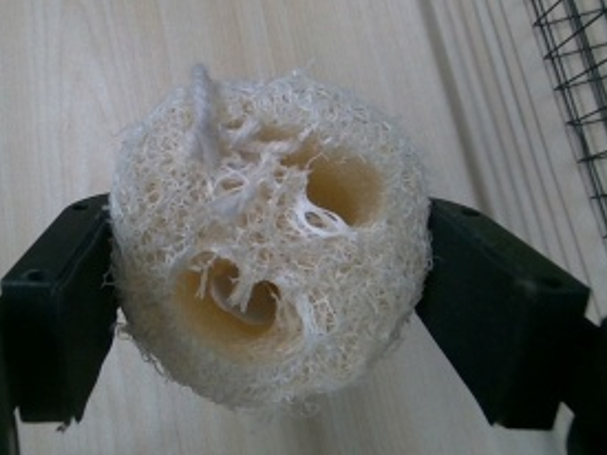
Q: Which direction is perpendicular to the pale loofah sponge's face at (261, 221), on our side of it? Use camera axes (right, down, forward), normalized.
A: (0.19, 0.09, -0.98)
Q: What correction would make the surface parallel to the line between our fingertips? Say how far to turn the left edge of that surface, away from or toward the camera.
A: Turn it away from the camera by 1°
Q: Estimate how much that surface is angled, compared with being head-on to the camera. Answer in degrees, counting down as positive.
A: 4
